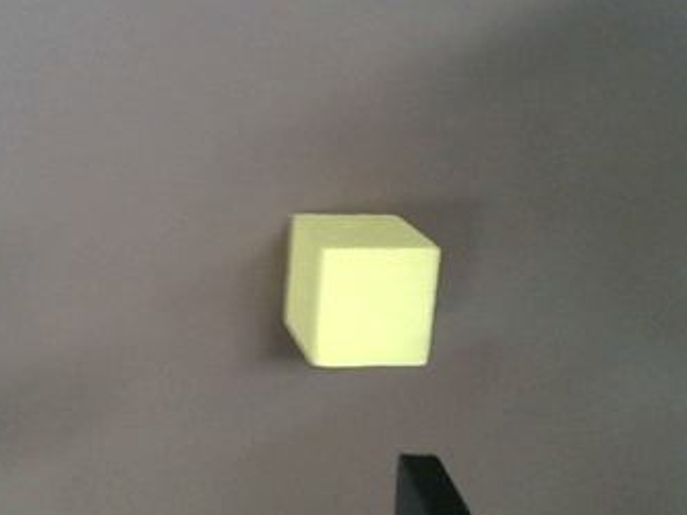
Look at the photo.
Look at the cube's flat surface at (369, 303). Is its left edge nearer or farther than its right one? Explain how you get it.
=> Normal (right, down, forward): x=0.28, y=0.29, z=-0.91
Result: Nearer
